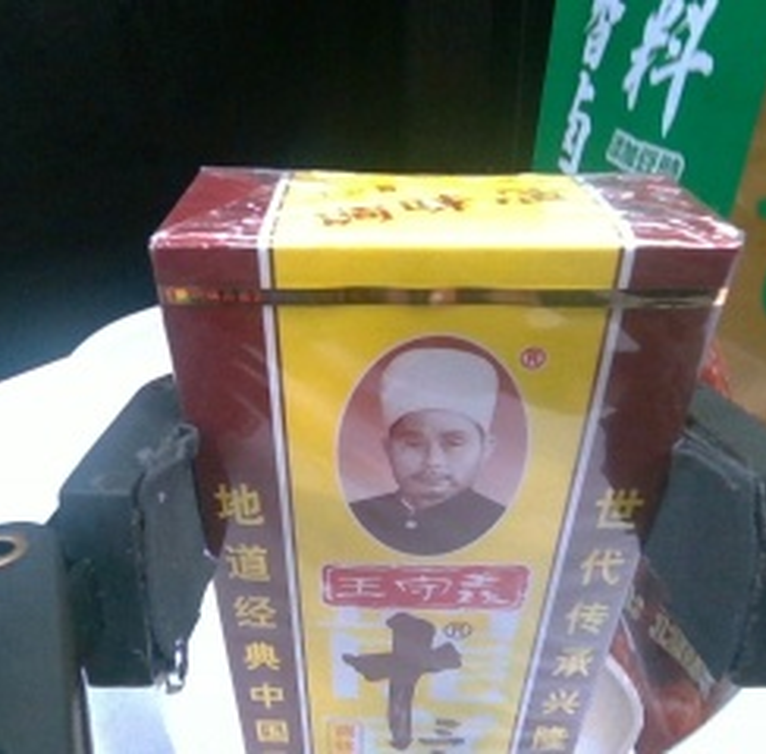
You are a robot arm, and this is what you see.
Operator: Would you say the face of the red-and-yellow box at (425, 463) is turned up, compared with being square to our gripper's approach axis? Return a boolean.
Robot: false
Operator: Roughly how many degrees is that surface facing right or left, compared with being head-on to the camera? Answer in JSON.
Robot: {"direction": "right", "degrees": 5}
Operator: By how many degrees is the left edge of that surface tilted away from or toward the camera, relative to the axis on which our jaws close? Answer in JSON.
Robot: {"direction": "away", "degrees": 1}
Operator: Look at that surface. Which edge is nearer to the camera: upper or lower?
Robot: upper
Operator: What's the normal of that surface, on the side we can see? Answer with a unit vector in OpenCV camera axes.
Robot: x=0.01, y=0.46, z=-0.89
